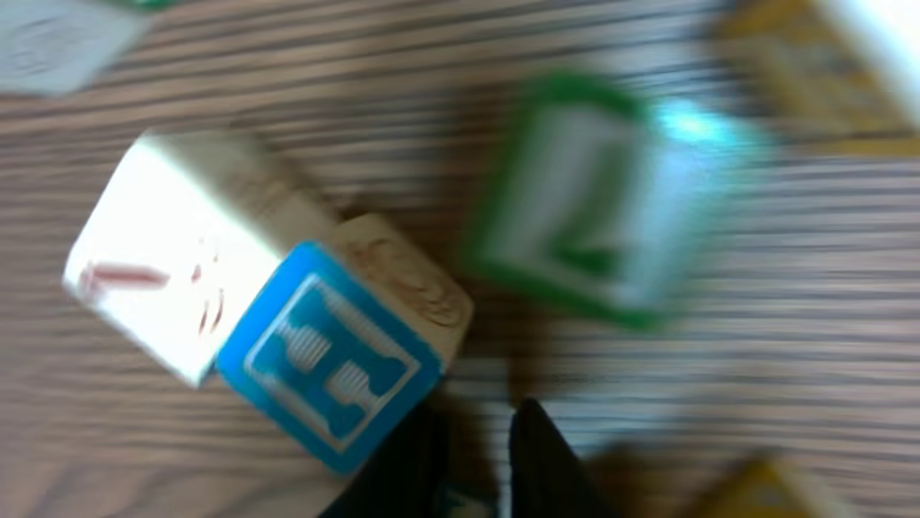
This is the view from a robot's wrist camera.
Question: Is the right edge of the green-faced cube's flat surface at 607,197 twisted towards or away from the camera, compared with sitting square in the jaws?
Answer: towards the camera

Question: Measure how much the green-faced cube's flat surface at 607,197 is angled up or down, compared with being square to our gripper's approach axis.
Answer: 13° up

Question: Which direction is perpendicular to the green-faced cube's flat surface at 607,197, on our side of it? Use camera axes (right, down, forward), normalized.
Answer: x=-0.18, y=0.22, z=-0.96

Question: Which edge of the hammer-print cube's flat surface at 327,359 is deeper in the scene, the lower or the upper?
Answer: the lower edge

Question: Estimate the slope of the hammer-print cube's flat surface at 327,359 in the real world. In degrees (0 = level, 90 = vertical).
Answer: 5°

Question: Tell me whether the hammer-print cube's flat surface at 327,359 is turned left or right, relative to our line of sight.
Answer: left

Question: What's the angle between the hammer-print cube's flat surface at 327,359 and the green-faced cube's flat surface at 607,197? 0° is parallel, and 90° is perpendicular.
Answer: 5°

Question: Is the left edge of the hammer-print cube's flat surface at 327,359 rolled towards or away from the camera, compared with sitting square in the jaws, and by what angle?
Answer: 6° away from the camera

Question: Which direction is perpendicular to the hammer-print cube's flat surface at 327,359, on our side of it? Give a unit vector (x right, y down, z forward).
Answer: x=-0.11, y=0.18, z=-0.98

